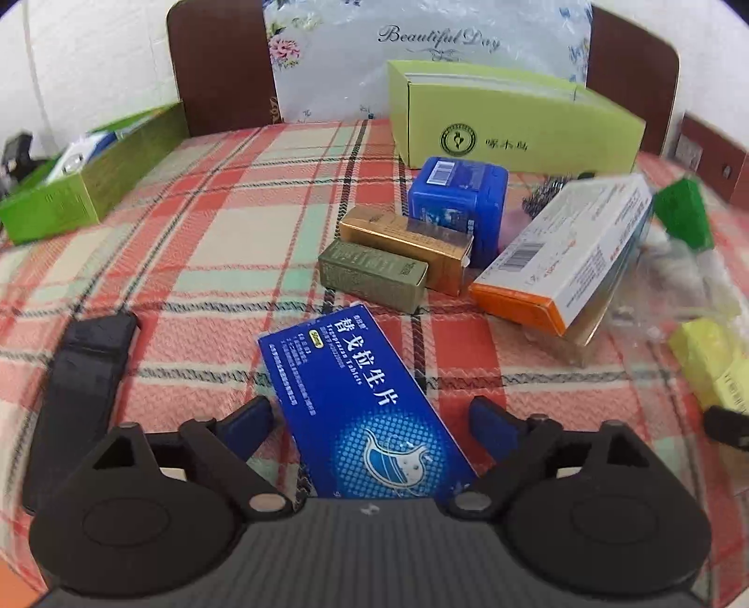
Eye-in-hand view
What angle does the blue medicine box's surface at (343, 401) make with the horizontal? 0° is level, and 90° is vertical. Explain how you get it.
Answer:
Normal (right, down, forward): [-0.02, -0.73, -0.68]
Up: [-0.02, -0.69, -0.72]
Result: 3 deg
